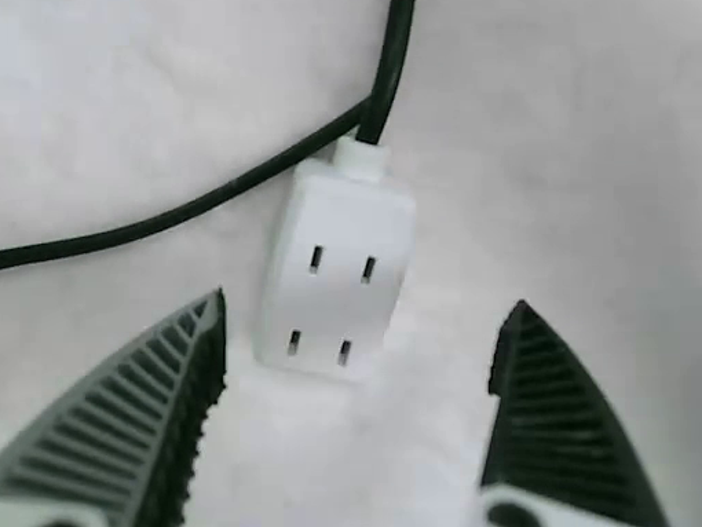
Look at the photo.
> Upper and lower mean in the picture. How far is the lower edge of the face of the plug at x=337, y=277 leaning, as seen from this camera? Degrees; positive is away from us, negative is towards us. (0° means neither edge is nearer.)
31
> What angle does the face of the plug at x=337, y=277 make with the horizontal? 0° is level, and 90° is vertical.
1 degree.
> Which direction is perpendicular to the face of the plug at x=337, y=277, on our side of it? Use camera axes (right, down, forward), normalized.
[0.10, 0.49, -0.87]
